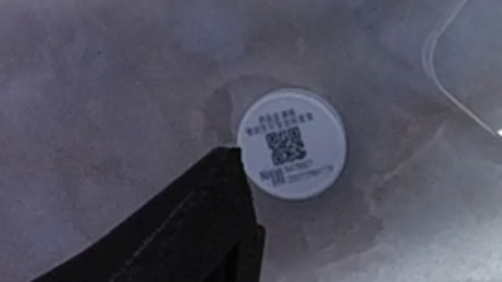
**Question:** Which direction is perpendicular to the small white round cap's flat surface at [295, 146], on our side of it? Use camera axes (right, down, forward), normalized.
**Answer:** [-0.13, 0.14, -0.98]

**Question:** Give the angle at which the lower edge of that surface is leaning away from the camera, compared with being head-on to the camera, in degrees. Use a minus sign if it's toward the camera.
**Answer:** 9

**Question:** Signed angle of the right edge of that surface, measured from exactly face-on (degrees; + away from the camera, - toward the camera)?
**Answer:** -4

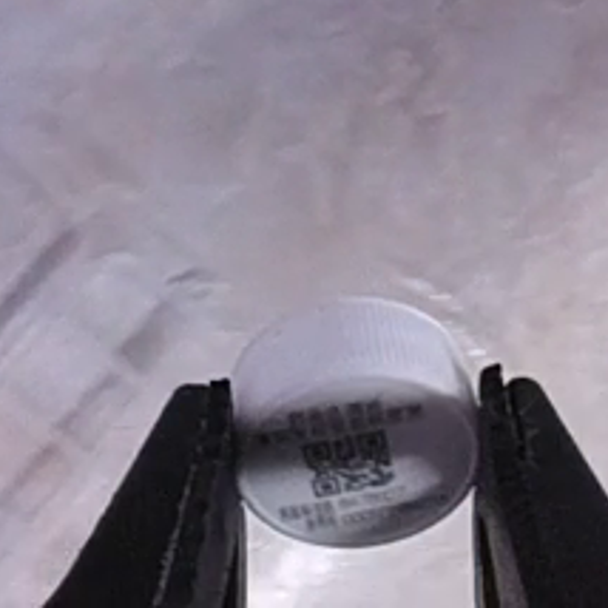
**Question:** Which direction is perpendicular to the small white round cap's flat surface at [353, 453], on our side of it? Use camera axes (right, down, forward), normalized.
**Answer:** [0.07, 0.44, -0.89]

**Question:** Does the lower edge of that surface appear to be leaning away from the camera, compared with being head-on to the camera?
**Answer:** yes

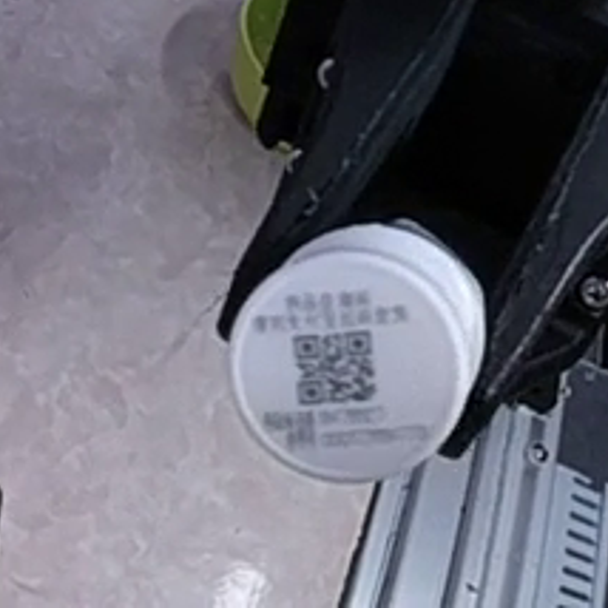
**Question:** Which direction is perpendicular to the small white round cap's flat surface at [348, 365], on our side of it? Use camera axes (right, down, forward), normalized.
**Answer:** [-0.16, 0.12, -0.98]

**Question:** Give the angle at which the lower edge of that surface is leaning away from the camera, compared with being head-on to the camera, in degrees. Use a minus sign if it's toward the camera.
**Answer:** 10

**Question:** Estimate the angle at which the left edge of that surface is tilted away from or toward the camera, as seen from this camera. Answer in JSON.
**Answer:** {"direction": "away", "degrees": 7}

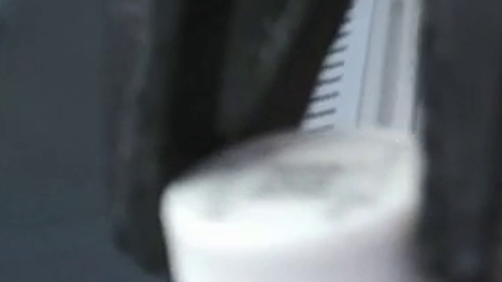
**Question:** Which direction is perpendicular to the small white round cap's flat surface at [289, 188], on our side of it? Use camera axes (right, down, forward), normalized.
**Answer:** [-0.21, -0.89, -0.41]

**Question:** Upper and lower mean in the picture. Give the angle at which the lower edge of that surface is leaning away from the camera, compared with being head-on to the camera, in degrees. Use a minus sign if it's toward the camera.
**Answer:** -62

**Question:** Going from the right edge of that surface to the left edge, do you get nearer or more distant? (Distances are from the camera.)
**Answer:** more distant

